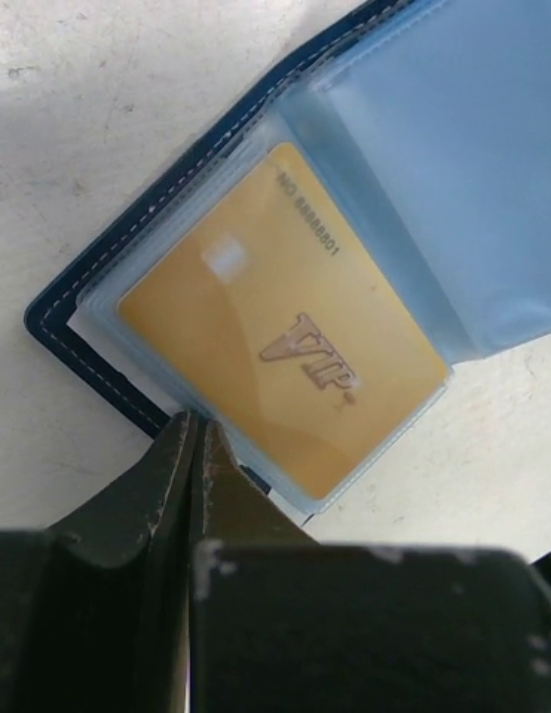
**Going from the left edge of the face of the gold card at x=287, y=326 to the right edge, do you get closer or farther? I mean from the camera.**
farther

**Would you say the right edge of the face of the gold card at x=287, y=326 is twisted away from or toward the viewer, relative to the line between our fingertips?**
away from the viewer

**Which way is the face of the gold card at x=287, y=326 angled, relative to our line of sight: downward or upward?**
downward

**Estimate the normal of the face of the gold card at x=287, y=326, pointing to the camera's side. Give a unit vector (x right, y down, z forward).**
(0.42, 0.33, -0.85)

